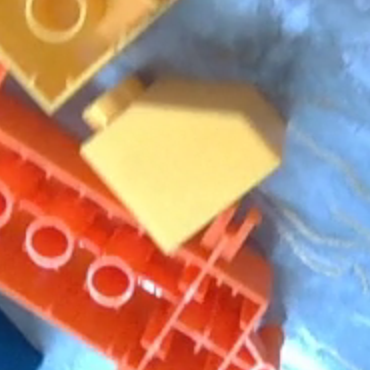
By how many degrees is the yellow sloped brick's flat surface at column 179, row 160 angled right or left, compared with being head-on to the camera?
10° left.
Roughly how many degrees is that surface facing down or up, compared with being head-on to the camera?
16° down.
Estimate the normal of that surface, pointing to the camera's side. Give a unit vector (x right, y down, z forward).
x=-0.16, y=0.30, z=-0.94
